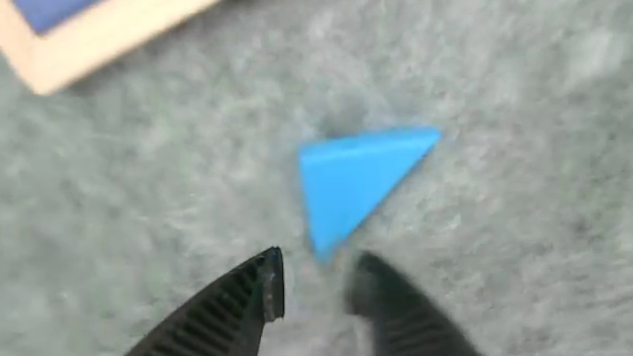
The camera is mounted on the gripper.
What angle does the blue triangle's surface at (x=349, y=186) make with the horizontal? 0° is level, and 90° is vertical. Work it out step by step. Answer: Normal (right, down, forward): x=0.05, y=0.49, z=-0.87
Up: x=-0.02, y=0.42, z=-0.91
Result: 6°
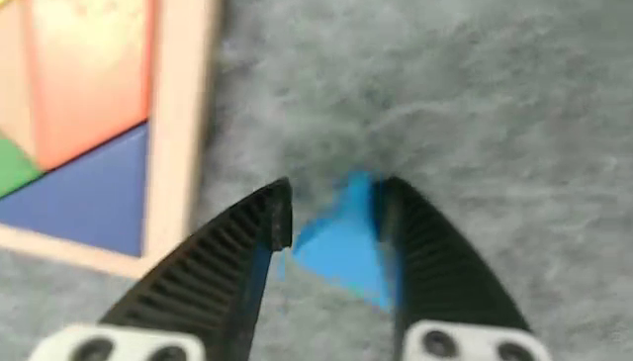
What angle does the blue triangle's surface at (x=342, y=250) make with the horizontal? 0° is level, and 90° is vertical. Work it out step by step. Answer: Normal (right, down, forward): x=-0.17, y=0.63, z=-0.76
Up: x=-0.11, y=0.61, z=-0.78
Result: 4°
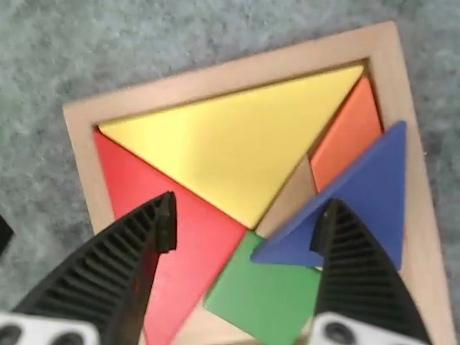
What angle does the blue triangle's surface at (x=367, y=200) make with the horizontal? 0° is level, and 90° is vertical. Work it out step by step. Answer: Normal (right, down, forward): x=0.01, y=0.23, z=-0.97
Up: x=-0.09, y=0.17, z=-0.98
Result: 7°
